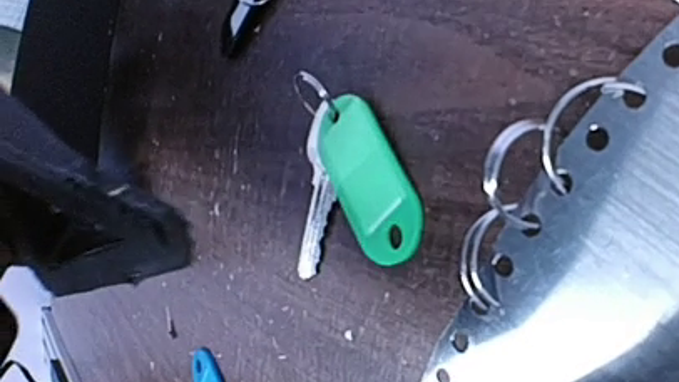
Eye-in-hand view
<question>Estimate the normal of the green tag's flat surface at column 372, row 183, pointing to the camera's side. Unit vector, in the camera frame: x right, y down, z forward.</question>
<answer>(-0.76, -0.02, -0.65)</answer>
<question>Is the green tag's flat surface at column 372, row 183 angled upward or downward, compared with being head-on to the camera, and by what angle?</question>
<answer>2 deg upward</answer>
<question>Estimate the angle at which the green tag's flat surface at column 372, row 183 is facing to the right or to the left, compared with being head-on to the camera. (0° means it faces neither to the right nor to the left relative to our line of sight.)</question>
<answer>46 deg to the left</answer>
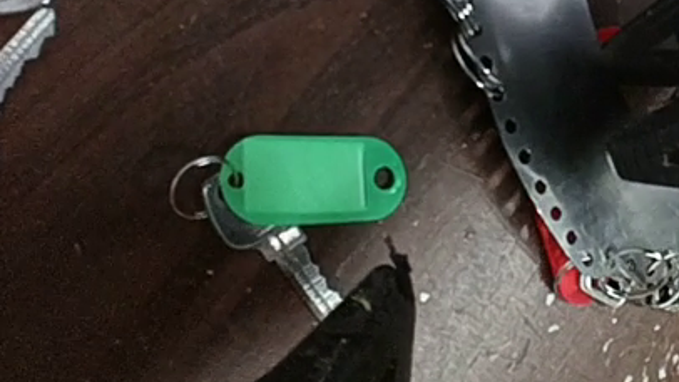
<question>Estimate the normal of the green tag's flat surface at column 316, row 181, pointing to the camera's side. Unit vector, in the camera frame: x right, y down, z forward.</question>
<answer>(0.28, 0.03, -0.96)</answer>
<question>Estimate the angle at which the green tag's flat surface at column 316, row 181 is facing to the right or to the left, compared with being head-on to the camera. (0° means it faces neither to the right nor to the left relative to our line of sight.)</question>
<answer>14 deg to the right</answer>
